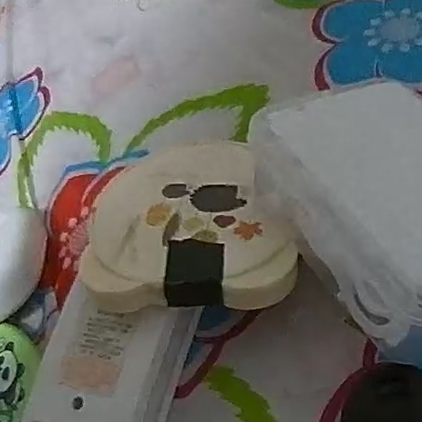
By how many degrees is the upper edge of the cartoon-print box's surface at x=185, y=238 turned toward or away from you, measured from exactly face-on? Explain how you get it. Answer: Normal (right, down, forward): [-0.12, -0.76, -0.64]
Result: 48 deg away from me
